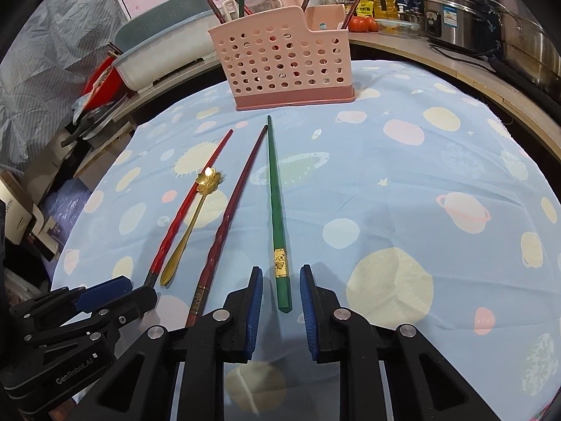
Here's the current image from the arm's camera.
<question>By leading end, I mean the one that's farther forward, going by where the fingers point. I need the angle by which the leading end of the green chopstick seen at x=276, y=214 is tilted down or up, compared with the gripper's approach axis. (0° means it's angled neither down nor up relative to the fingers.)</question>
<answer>Up by 36 degrees</answer>
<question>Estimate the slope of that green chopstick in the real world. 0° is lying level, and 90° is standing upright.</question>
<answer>1 degree</answer>
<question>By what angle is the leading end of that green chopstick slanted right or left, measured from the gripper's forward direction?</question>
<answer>Left by 5 degrees</answer>
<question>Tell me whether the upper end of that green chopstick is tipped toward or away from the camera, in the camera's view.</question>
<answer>Away from the camera</answer>
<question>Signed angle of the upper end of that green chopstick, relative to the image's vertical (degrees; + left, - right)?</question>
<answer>5</answer>
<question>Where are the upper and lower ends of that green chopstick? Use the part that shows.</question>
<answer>x=269, y=115 and x=285, y=313</answer>
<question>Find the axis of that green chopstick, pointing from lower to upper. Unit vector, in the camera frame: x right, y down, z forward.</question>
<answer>[-0.07, -0.75, 0.66]</answer>
